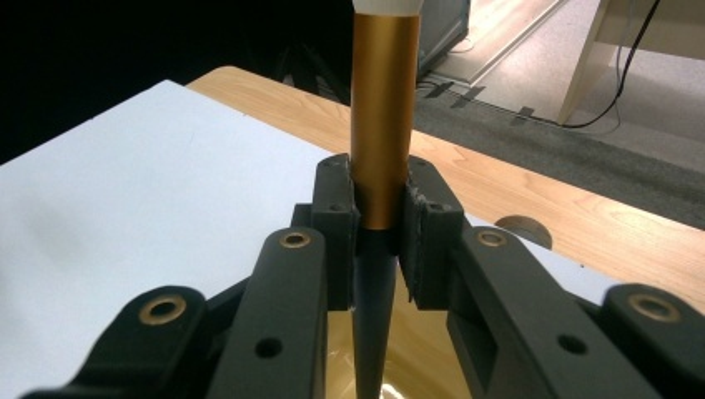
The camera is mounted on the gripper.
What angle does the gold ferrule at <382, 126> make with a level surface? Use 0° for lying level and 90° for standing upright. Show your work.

Ends: upper <387, 14>; lower <377, 227>
Axis, lower to upper (right, down, forward): [0.02, -0.92, -0.40]
Up: [-0.07, -0.68, -0.73]
Result: 66°

